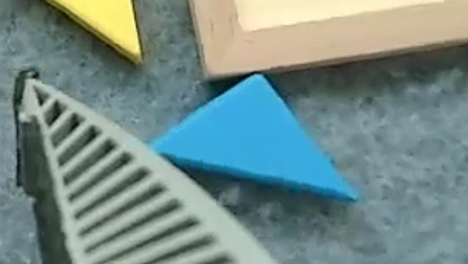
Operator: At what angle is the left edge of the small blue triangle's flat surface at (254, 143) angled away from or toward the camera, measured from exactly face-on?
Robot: toward by 7 degrees
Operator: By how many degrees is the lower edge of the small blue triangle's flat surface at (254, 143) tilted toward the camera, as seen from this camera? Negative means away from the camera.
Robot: 7
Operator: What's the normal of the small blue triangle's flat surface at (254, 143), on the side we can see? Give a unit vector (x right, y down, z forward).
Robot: [0.11, -0.13, -0.99]
